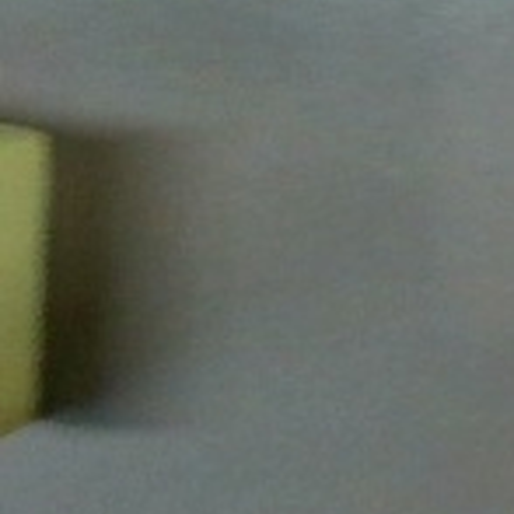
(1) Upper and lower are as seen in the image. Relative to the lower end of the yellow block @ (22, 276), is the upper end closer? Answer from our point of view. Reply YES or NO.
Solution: YES
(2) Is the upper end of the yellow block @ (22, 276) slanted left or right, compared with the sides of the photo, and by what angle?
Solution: 2° right
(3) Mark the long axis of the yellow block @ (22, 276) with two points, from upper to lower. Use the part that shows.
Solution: (26, 127) and (18, 429)
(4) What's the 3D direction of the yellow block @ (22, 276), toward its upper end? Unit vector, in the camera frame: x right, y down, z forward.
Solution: (0.01, -0.94, -0.35)
